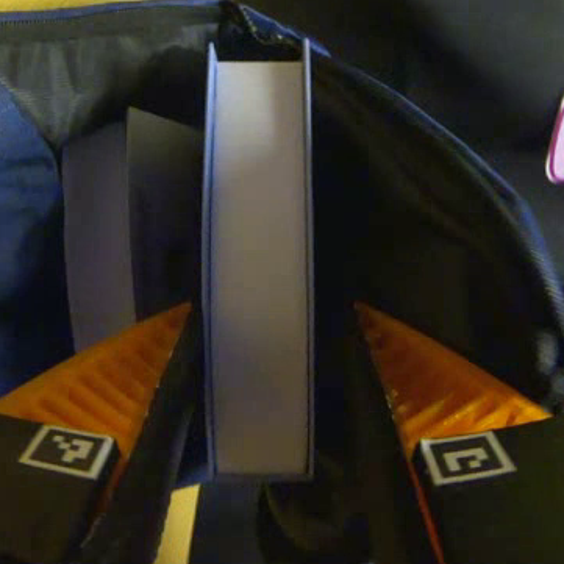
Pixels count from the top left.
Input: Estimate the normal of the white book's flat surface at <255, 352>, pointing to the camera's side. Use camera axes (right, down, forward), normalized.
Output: [0.01, 0.04, -1.00]
